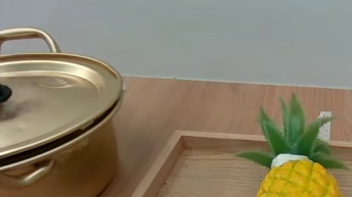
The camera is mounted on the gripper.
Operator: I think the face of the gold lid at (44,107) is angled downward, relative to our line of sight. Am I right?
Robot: No
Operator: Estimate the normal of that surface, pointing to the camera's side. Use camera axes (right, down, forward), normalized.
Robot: [-0.06, -0.89, -0.46]
